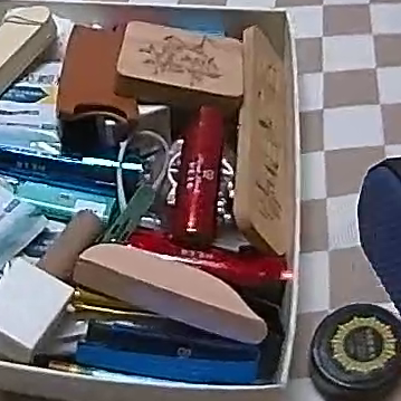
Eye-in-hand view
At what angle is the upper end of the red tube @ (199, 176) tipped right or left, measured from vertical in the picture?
right by 8°
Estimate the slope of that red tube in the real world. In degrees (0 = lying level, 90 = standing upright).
6°
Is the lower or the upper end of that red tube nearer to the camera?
the lower end
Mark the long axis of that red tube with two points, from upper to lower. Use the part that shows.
(208, 106) and (190, 245)
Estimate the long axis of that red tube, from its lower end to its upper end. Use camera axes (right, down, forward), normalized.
(0.10, -0.85, 0.51)
